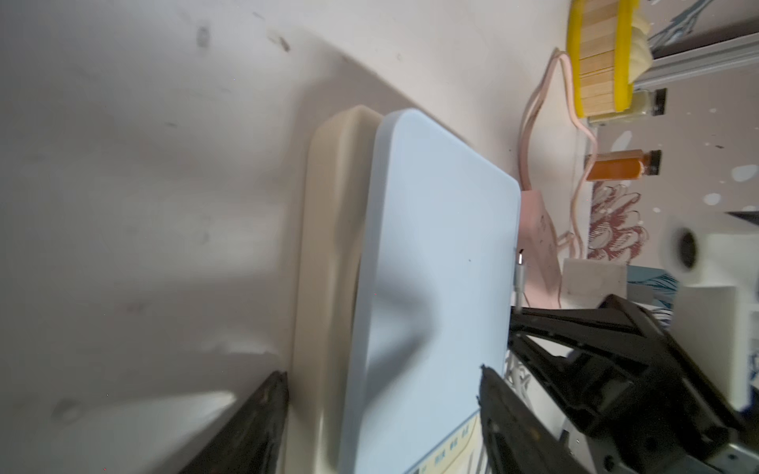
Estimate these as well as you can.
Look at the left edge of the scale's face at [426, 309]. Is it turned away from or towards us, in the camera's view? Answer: Towards
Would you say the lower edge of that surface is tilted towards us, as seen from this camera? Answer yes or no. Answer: No
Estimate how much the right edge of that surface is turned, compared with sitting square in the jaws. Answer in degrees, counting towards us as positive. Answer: -44
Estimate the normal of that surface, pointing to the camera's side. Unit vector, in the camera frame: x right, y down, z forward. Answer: x=0.70, y=0.11, z=-0.71
